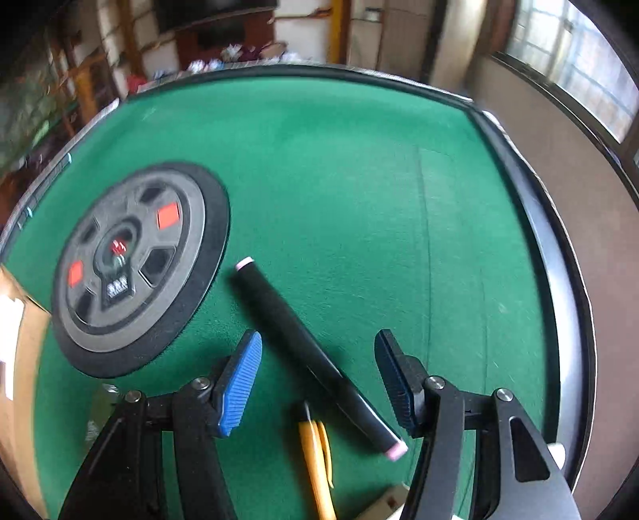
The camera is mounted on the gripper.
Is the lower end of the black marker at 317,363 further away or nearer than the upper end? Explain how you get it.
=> Ends: lower 403,454; upper 239,262
Axis, upper to lower (right, down, forward): [0.63, 0.66, -0.41]
Result: nearer
